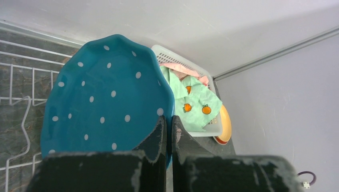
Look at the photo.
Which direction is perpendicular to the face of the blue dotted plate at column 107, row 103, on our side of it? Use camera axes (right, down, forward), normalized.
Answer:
[-0.43, -0.16, -0.89]
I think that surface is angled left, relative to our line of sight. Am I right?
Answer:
yep
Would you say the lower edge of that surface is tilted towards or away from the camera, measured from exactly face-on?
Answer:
towards the camera
